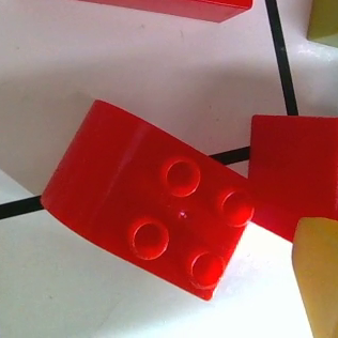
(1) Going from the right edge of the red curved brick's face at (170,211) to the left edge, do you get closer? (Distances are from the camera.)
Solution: Yes.
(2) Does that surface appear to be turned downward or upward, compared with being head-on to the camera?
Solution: Downward.
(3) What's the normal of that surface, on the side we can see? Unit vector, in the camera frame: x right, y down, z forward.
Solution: (0.26, 0.17, -0.95)
